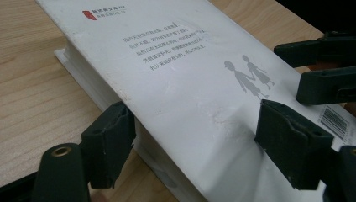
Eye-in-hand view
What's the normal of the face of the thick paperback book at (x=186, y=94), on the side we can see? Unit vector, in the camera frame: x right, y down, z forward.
[0.31, -0.51, -0.80]
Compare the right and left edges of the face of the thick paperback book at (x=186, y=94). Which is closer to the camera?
the left edge
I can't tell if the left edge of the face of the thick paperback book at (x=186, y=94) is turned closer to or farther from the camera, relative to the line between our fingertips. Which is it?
closer to the camera
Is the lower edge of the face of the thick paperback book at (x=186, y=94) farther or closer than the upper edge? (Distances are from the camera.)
closer
